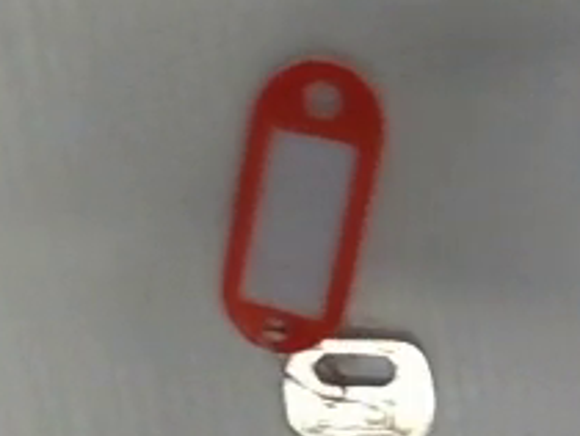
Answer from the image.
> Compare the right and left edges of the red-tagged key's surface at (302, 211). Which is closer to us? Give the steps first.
Normal (right, down, forward): [-0.19, 0.25, -0.95]
Result: The right edge.
